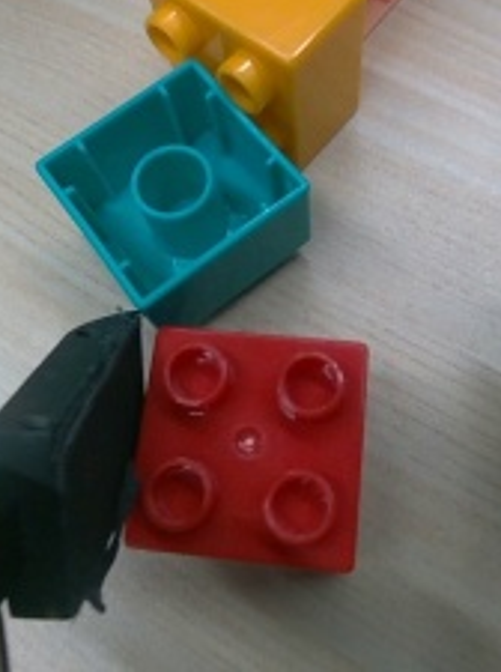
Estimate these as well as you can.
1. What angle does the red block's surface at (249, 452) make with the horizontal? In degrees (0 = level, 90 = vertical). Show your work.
Normal (right, down, forward): x=-0.19, y=-0.23, z=-0.95
Up: x=-0.10, y=-0.28, z=-0.95
Result: 6°
